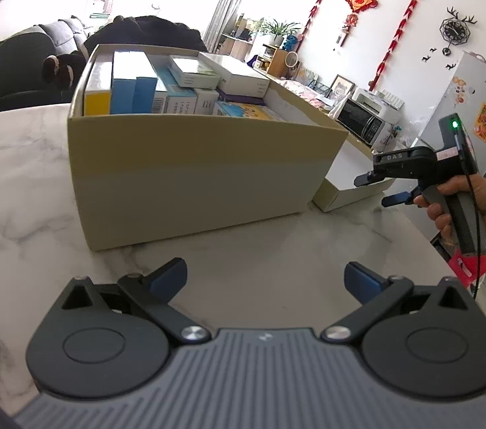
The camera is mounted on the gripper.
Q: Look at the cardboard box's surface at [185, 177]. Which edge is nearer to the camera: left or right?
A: the left edge
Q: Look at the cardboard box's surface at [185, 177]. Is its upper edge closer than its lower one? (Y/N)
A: Y
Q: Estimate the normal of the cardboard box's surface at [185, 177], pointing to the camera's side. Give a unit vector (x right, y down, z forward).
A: x=0.47, y=0.69, z=-0.55
